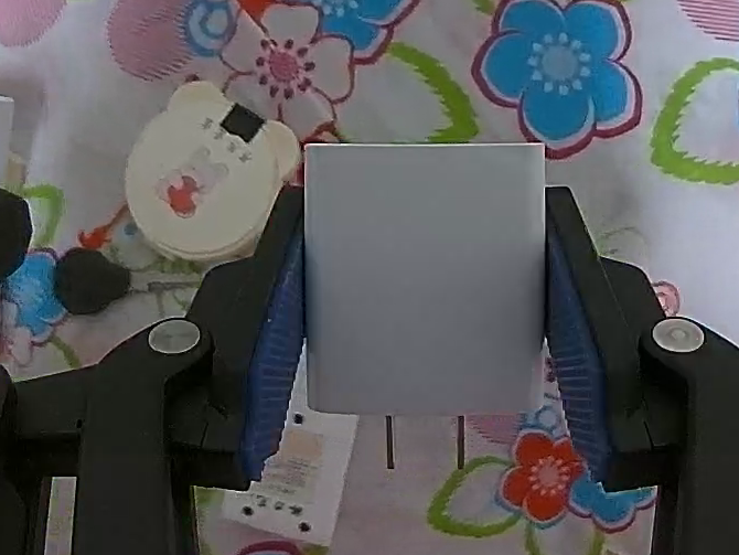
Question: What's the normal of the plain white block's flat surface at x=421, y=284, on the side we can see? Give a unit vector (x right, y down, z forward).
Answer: (-0.10, 0.17, -0.98)

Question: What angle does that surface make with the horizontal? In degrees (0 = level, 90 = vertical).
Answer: 17 degrees

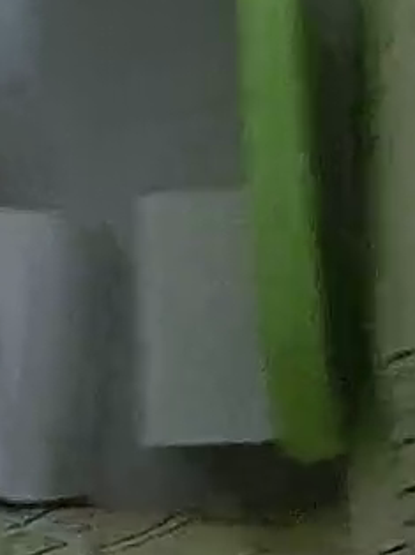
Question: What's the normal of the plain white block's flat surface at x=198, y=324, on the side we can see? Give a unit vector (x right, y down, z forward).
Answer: (-0.12, -0.09, -0.99)

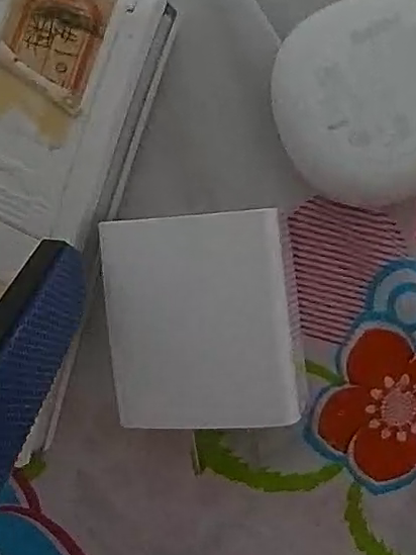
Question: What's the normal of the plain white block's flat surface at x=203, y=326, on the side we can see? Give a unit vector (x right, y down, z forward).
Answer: (-0.25, 0.05, -0.97)

